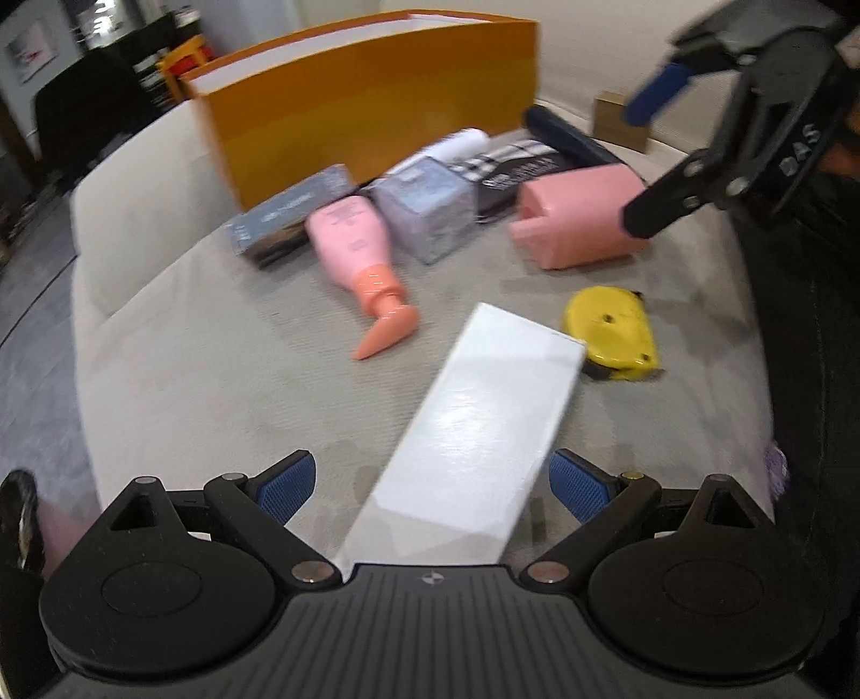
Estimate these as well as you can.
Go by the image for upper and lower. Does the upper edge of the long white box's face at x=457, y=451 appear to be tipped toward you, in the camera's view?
nope

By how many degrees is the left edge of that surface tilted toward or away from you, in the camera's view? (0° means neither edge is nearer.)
2 deg away

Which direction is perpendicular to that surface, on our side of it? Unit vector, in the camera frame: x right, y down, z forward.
[-0.10, -0.54, -0.83]

